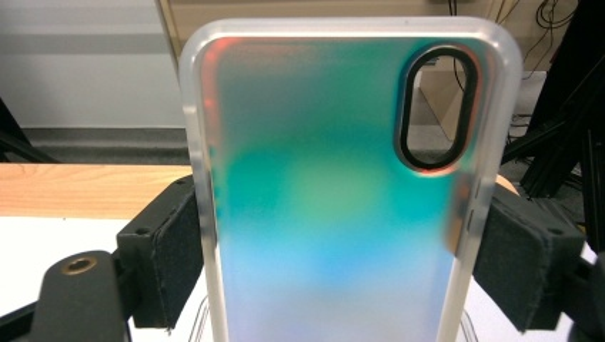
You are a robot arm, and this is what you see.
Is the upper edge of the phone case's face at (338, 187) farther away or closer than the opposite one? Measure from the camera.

closer

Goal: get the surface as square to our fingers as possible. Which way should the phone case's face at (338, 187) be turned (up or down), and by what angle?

turn it 5° up

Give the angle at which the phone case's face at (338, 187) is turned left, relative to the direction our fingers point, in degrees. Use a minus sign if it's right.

1

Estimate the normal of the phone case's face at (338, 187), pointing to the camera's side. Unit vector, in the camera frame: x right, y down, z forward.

[-0.01, 0.38, -0.92]

